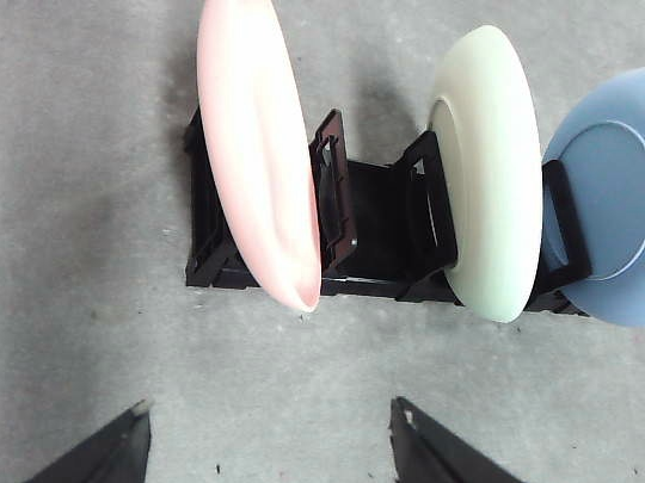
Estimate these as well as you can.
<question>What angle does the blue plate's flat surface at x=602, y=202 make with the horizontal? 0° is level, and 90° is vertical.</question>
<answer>80°.</answer>
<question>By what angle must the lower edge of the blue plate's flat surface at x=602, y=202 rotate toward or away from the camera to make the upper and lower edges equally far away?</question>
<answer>Turn it away from the camera by 4°.</answer>
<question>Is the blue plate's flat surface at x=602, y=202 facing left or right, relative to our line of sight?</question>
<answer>Left.</answer>
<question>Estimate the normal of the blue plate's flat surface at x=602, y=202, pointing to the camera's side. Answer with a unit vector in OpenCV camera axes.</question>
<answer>(-0.95, -0.01, -0.33)</answer>
